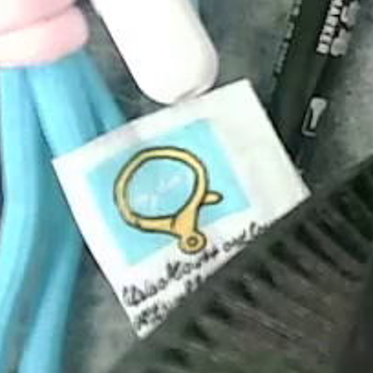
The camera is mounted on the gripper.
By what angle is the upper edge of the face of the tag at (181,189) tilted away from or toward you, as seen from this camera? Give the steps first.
Normal (right, down, forward): [-0.09, -0.02, -1.00]
Result: Away from me by 1°.
